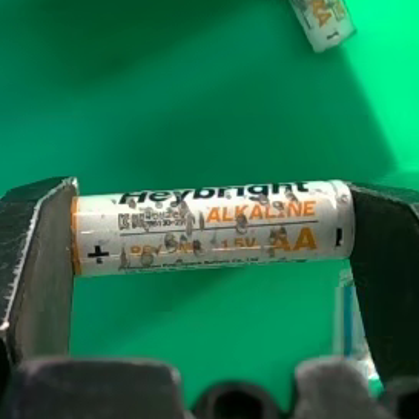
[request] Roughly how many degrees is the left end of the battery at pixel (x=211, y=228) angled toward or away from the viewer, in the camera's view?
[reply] Toward the viewer by 3°
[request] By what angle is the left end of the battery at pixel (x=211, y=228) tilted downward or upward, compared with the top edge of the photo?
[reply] Downward by 4°
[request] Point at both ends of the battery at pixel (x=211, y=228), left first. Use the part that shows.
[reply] (x=72, y=237) and (x=354, y=219)
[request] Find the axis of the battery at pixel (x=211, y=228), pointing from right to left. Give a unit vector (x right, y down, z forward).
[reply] (-1.00, 0.06, -0.05)
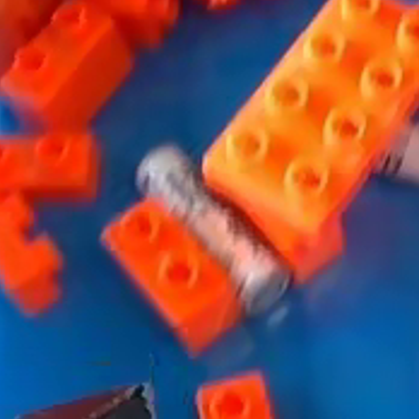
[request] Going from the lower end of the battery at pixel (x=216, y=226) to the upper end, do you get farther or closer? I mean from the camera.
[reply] Farther
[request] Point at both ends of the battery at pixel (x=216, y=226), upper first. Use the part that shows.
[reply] (x=149, y=151) and (x=281, y=298)
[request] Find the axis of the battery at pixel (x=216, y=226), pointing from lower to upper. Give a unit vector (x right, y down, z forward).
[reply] (-0.57, -0.63, 0.52)
